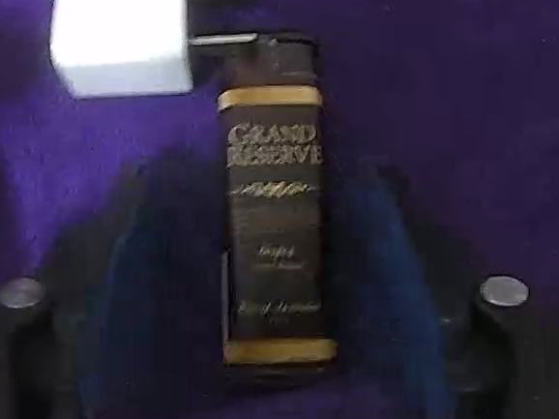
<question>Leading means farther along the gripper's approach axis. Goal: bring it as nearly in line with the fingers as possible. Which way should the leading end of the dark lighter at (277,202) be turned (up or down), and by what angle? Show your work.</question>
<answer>Ends: upper (269,34); lower (284,369)
Axis, lower to upper (right, down, forward): [-0.04, -0.98, 0.22]
Fingers: [-0.04, -0.54, 0.84]
Result: turn it down by 45 degrees</answer>
